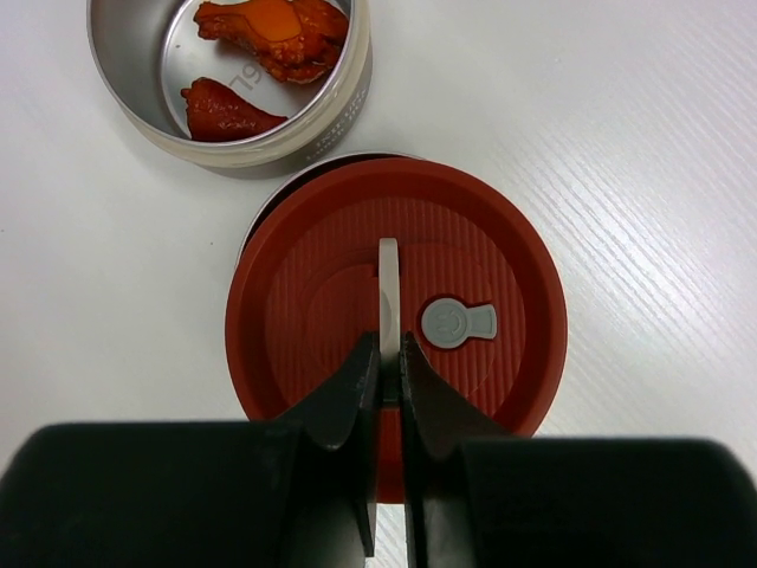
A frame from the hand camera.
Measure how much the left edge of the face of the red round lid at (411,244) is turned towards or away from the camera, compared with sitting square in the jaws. 3 deg away.
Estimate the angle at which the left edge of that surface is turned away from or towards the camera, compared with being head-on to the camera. 2 deg away.
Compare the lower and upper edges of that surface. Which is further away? Upper.
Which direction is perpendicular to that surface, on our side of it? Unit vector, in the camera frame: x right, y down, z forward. (-0.09, -0.14, -0.99)
